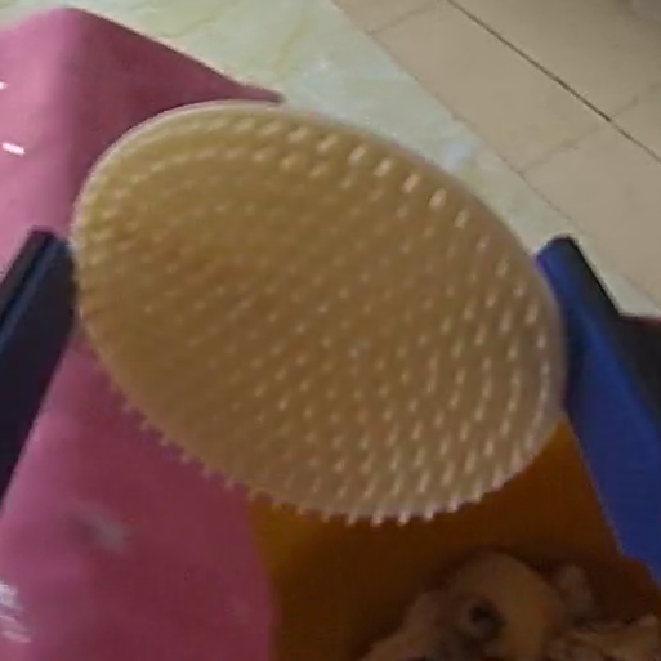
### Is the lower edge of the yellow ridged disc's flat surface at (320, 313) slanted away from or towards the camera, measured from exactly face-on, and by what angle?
25° away

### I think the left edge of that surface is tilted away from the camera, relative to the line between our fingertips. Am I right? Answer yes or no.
yes

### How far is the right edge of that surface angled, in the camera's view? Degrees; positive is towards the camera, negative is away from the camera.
15

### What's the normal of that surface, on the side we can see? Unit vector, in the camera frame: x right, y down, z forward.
(-0.23, 0.43, -0.88)

